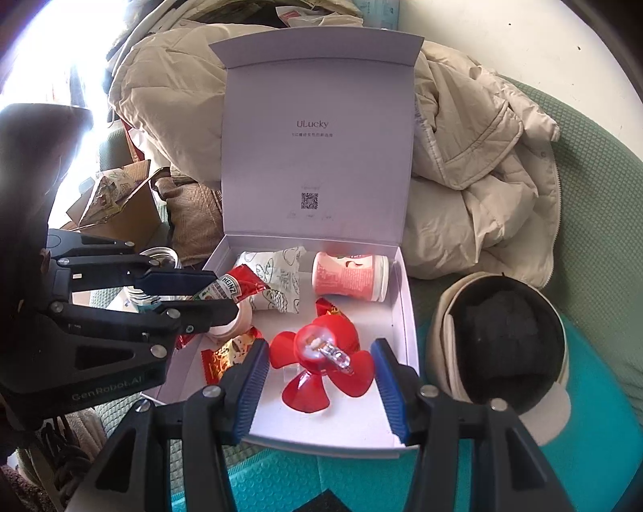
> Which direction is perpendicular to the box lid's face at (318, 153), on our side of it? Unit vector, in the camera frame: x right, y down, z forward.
(-0.12, 0.33, -0.94)
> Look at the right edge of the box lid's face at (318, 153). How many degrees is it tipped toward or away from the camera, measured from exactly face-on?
toward the camera by 7°
